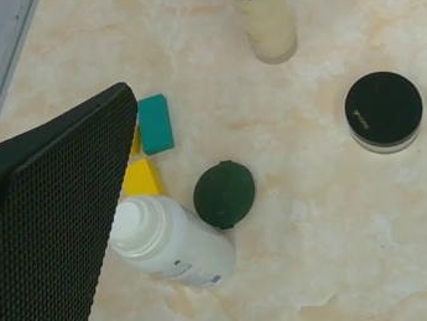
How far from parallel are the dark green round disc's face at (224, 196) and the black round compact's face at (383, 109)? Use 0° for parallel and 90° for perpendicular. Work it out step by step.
Normal (right, down, forward): (-0.30, -0.28, -0.91)
Other normal: (-0.30, -0.27, -0.91)
Result: 0°
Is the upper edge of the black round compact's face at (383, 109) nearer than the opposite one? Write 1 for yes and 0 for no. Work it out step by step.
Normal (right, down, forward): (-0.30, -0.27, -0.91)
Result: 0
